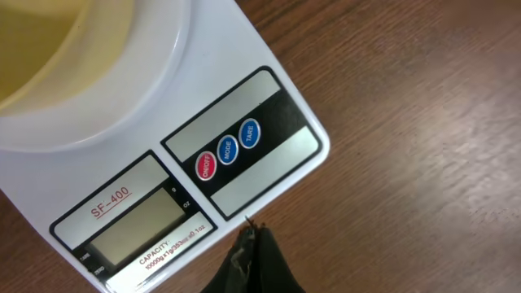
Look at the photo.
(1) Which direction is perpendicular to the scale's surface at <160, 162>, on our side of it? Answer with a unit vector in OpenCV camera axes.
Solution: [0.11, 0.14, -0.98]
